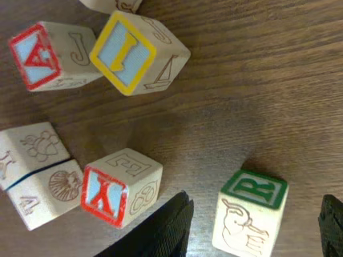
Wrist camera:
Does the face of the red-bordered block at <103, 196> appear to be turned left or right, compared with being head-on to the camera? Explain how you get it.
Normal (right, down, forward): x=-0.54, y=0.23, z=-0.81
Result: left
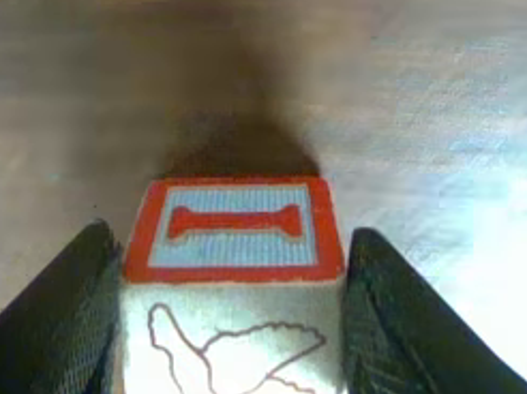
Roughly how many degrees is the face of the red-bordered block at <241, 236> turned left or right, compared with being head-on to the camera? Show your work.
Normal (right, down, forward): x=0.01, y=-0.87, z=-0.49
Result: 0°
